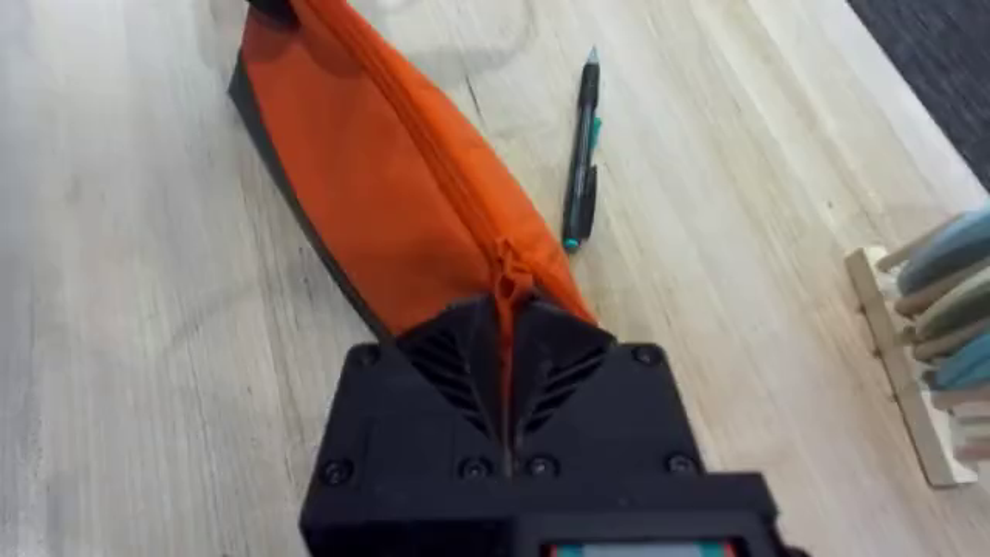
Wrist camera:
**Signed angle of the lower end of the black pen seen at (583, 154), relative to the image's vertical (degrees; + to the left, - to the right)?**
5

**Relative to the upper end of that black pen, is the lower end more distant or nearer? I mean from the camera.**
nearer

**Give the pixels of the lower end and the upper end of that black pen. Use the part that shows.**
(575, 252) and (592, 48)

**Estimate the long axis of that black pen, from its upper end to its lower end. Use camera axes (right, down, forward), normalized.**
(-0.14, 0.90, -0.42)

